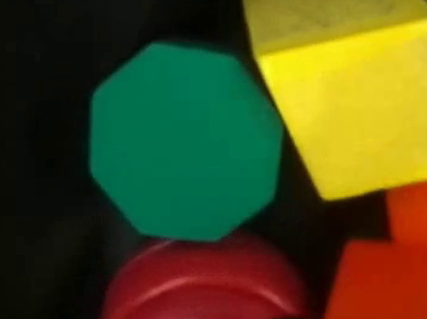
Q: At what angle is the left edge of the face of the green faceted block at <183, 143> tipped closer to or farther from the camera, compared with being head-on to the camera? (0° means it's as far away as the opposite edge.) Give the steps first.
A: Normal (right, down, forward): [-0.06, 0.26, -0.96]
Result: farther by 6°
